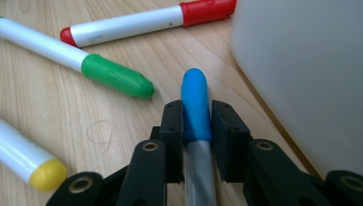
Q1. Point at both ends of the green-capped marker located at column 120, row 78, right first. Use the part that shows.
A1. column 153, row 92 and column 82, row 62

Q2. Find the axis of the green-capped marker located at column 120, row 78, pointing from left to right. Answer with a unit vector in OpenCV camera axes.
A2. x=0.91, y=0.39, z=-0.15

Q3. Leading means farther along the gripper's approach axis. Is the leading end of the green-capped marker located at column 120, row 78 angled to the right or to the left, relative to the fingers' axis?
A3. to the left

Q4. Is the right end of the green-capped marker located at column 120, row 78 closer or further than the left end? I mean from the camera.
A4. closer

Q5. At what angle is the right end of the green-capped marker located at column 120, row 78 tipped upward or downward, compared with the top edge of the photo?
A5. downward by 23°

